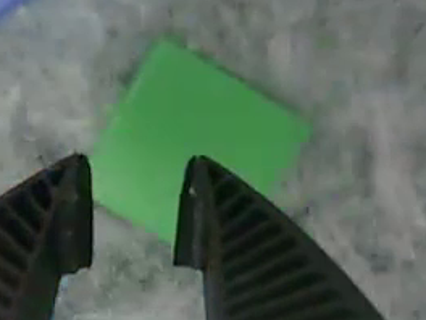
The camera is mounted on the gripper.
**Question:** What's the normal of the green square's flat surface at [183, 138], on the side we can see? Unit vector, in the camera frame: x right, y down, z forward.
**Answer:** x=0.15, y=0.26, z=-0.95

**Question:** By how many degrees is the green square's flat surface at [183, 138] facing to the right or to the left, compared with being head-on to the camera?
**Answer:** To the right by 7°

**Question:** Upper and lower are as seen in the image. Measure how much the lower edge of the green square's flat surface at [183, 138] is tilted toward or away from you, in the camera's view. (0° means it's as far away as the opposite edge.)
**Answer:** Away from me by 13°

